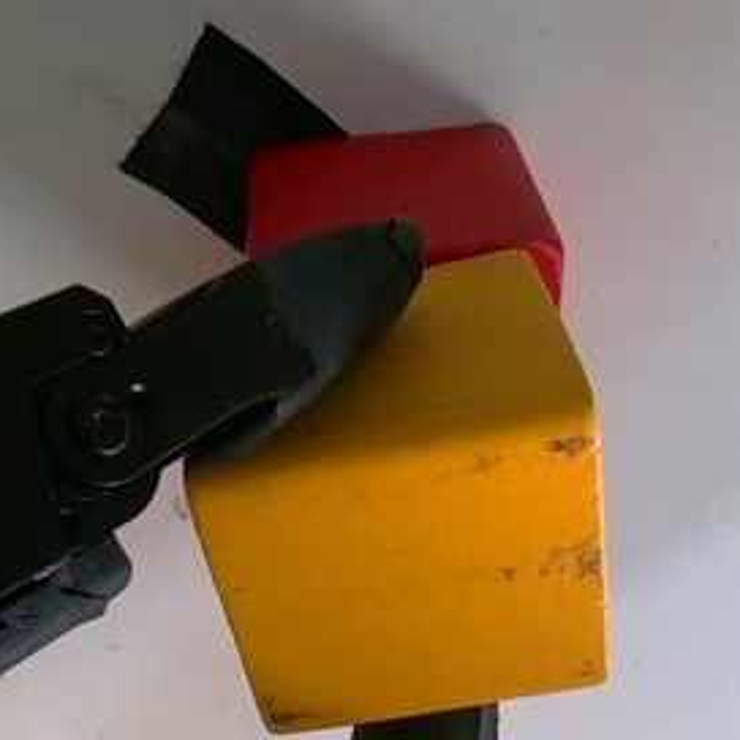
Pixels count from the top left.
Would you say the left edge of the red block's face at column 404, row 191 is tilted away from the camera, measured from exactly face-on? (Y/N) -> Y
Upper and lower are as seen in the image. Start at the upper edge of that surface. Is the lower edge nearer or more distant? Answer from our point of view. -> nearer
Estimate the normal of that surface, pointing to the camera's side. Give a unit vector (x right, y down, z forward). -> x=-0.08, y=-0.86, z=-0.50
